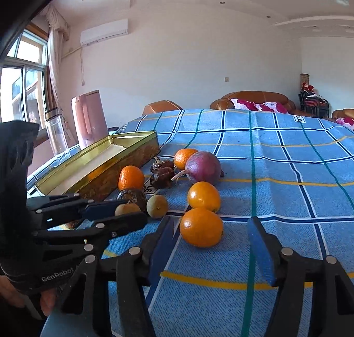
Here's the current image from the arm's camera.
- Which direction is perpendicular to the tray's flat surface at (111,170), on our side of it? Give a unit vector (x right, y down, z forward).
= [0.88, 0.06, -0.46]
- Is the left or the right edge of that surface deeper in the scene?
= the right edge
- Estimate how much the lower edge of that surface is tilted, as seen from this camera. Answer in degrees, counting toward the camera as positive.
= -4
